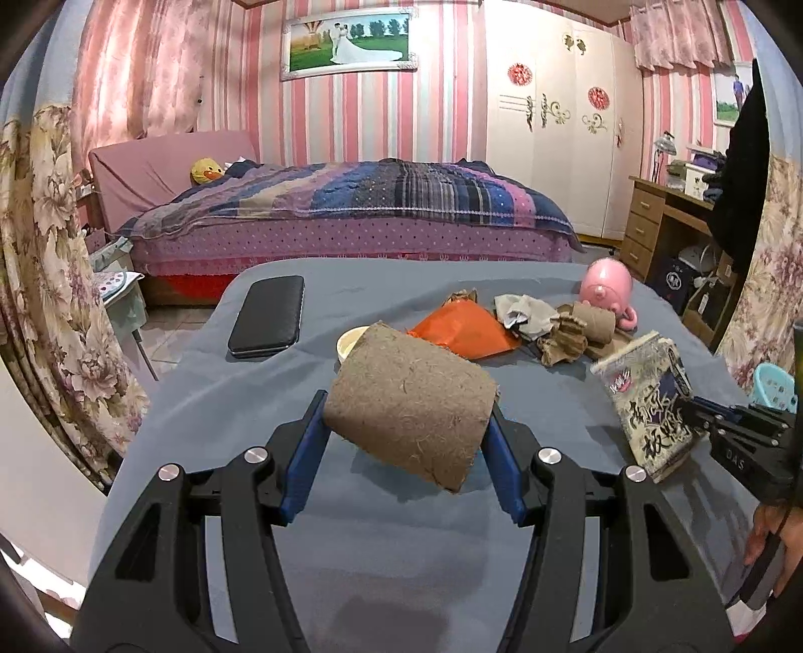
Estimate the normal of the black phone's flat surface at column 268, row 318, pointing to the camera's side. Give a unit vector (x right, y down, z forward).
x=0.01, y=-0.80, z=-0.60
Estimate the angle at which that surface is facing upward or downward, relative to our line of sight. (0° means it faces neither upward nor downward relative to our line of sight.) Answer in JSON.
{"direction": "up", "degrees": 57}
